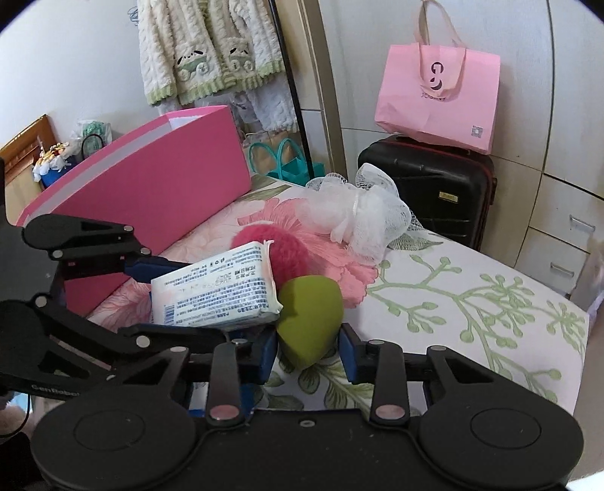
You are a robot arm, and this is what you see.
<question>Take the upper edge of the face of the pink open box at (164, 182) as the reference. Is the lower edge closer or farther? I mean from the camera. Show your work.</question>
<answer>Normal (right, down, forward): x=0.73, y=0.34, z=-0.60
Result: Farther</answer>
